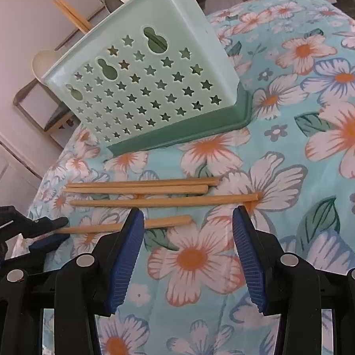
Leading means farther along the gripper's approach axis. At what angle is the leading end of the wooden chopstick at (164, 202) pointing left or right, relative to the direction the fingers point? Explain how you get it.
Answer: Ends: left (69, 203); right (259, 197)
Axis, right to left (right, down, forward): x=-0.80, y=0.09, z=0.59
Fingers: x=0.04, y=-0.34, z=0.94
Result: 60° left
